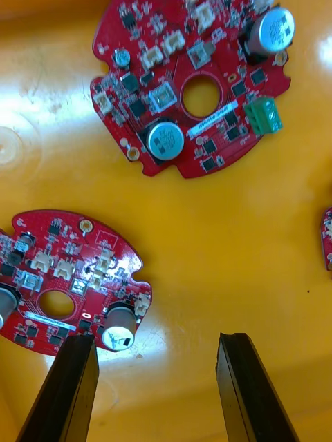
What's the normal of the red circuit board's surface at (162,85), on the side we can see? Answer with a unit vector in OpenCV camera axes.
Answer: [0.19, 0.36, -0.92]
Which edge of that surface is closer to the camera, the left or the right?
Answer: the left edge
